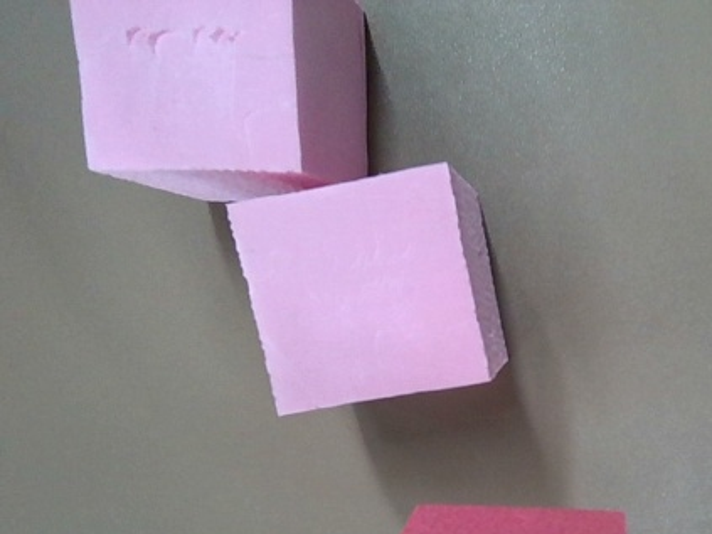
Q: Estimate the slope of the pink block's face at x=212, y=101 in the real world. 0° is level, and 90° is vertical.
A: 0 degrees
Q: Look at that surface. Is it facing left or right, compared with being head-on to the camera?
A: left
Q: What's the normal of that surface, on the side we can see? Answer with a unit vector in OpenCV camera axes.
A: (-0.31, -0.02, -0.95)
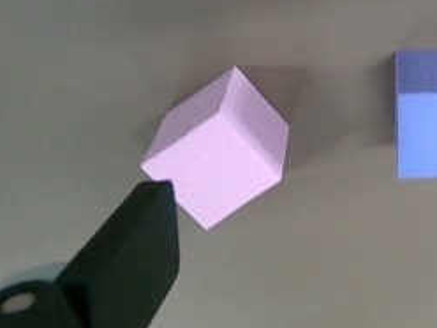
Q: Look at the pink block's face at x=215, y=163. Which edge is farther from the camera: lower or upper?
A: lower
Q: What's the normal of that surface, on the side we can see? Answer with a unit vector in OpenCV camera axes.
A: (-0.16, 0.54, -0.83)
